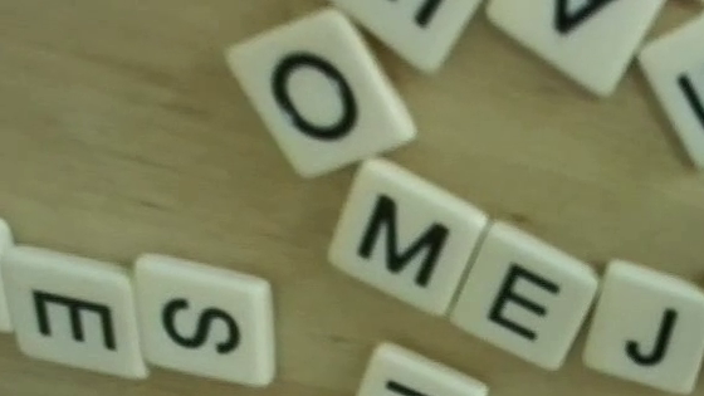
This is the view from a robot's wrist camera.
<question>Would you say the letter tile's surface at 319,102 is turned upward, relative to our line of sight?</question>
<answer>No</answer>
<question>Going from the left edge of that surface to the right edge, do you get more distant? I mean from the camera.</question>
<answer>No</answer>
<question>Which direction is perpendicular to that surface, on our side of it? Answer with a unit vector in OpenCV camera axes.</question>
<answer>[-0.37, 0.31, -0.88]</answer>
